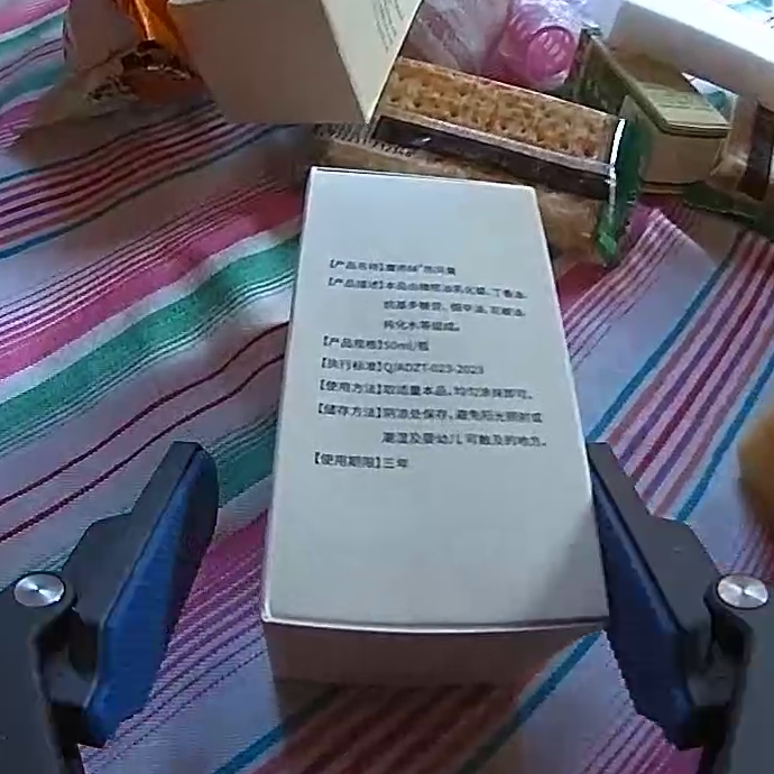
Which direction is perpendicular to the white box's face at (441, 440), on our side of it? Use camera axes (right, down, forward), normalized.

x=0.08, y=-0.53, z=-0.84

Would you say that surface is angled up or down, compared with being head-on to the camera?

Up.

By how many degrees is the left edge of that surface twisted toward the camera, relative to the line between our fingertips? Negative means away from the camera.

4

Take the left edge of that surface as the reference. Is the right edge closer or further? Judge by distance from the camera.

Further.

